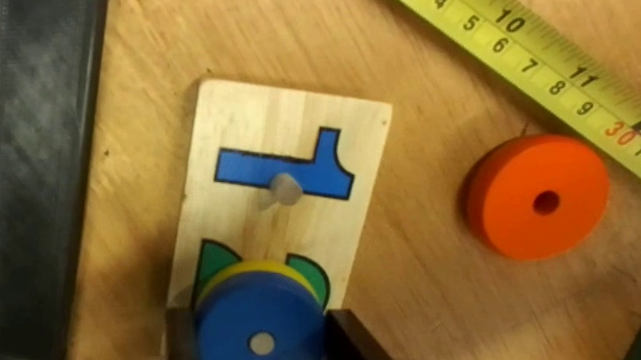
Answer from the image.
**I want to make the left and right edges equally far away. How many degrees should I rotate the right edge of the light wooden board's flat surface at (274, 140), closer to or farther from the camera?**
turn it 6 degrees closer to the camera

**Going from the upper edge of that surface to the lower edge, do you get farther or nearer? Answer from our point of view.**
farther

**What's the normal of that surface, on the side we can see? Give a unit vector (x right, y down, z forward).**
(0.17, 0.27, -0.95)

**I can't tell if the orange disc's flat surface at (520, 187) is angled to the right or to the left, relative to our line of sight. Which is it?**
to the right

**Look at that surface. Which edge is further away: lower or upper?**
the lower edge

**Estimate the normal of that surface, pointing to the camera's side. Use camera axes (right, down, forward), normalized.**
(0.23, 0.24, -0.94)

